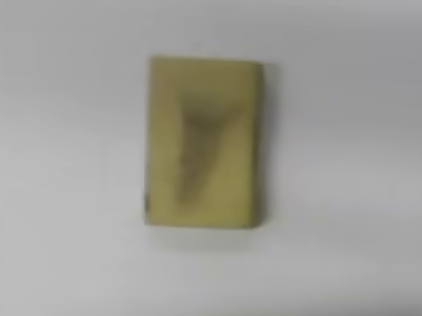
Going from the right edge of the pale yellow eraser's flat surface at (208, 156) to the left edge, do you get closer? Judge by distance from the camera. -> No
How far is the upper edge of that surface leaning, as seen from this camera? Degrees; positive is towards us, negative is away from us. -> -6
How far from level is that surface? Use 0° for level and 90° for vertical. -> 6°
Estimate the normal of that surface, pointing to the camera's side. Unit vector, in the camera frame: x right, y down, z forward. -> x=-0.20, y=-0.10, z=-0.97
